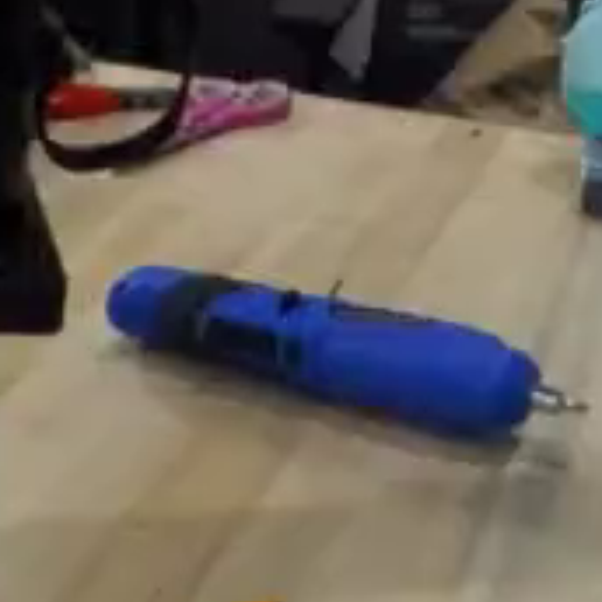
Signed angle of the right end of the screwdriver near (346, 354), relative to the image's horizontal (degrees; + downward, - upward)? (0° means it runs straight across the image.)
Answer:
15
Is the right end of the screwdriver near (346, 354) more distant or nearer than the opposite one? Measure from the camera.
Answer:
Nearer
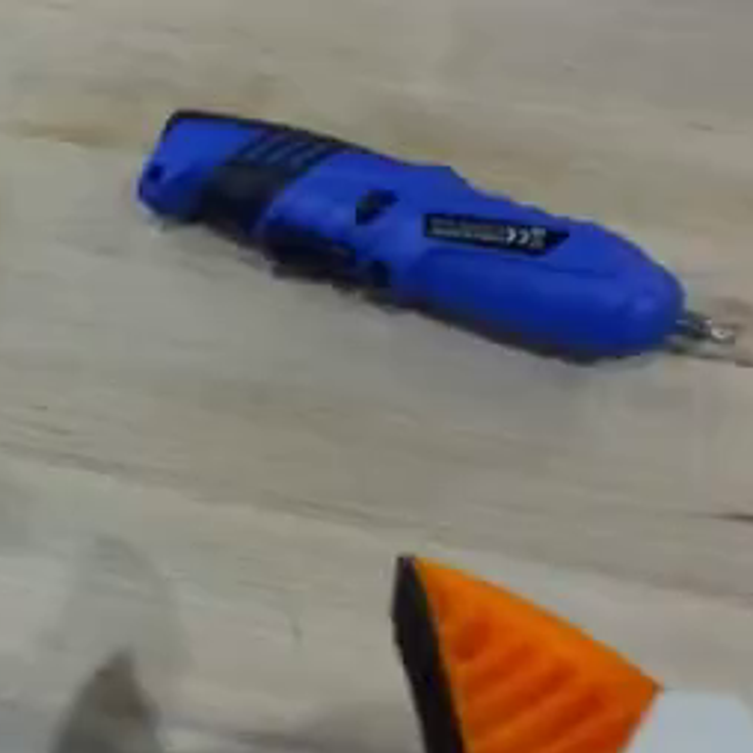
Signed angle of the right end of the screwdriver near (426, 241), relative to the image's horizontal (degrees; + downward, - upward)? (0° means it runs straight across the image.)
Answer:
19
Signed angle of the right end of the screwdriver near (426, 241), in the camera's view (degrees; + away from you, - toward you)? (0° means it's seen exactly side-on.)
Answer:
-1
